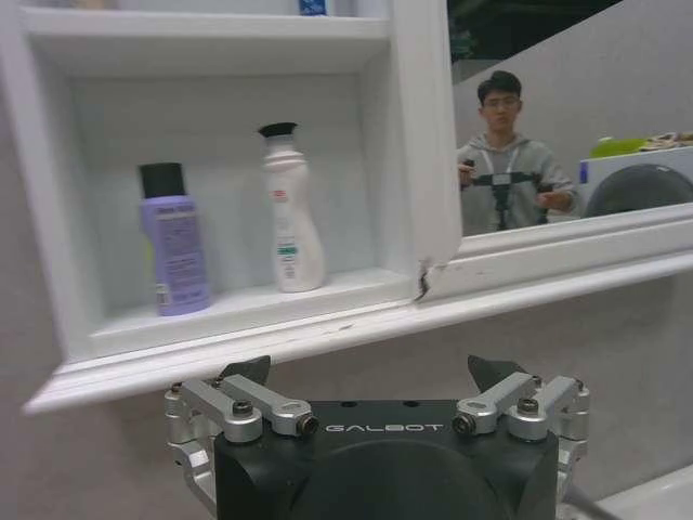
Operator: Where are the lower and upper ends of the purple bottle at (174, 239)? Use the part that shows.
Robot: (189, 312) and (158, 163)
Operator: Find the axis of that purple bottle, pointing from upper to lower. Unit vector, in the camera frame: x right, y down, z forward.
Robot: [0.16, 0.98, 0.10]
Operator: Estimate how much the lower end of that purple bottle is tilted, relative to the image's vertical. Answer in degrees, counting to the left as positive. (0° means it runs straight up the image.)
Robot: -11
